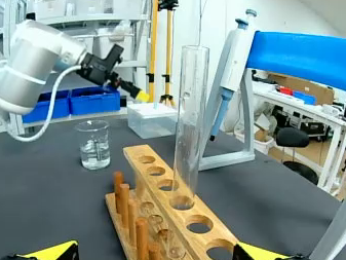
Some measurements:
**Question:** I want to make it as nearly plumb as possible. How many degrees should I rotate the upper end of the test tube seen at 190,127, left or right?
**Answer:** 0°.

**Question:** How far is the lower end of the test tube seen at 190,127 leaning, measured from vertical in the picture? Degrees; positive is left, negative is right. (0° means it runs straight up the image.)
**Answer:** 4

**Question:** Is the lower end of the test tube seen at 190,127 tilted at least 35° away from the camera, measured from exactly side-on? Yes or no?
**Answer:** No.

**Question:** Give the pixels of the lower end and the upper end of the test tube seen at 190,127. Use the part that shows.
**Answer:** 183,209 and 194,45

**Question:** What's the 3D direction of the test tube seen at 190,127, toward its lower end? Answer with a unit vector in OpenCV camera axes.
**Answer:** x=-0.04, y=0.94, z=0.35

